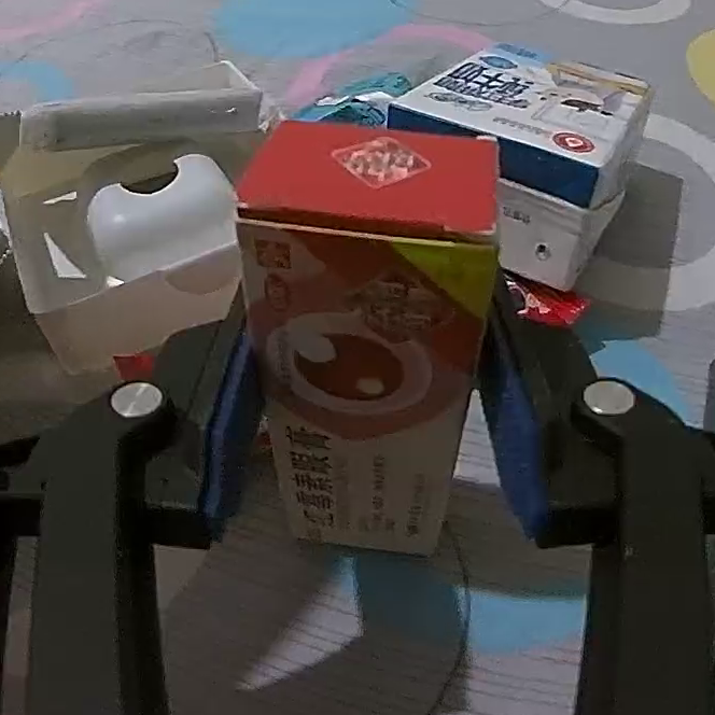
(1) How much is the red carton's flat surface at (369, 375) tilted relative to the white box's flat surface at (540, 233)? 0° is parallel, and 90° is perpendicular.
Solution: 27 degrees
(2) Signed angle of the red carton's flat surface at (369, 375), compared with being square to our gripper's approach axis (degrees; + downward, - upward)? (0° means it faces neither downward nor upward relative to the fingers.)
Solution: 15
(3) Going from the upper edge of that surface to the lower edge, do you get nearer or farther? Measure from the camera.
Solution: Farther
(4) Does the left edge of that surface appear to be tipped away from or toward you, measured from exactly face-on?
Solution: Away
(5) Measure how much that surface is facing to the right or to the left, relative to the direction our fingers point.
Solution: Left by 7 degrees
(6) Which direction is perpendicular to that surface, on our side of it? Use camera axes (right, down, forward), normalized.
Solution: x=-0.14, y=0.77, z=-0.62
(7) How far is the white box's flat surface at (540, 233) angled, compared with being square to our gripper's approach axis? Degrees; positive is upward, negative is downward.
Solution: -6
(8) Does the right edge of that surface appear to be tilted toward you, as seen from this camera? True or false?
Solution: True
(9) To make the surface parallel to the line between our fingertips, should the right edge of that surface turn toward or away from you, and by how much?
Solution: Turn it away from me by 33 degrees
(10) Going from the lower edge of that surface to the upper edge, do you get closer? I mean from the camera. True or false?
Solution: True
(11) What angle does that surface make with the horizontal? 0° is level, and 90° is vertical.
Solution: 78 degrees
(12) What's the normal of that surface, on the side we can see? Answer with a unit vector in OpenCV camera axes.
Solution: x=-0.56, y=0.56, z=-0.61
